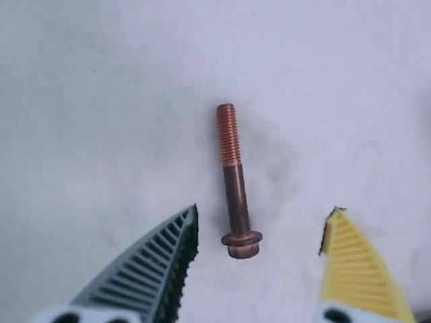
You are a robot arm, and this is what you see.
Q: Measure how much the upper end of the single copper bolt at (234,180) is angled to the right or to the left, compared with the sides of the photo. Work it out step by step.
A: Ends: upper (223,104); lower (245,258)
Result: Left by 8 degrees.
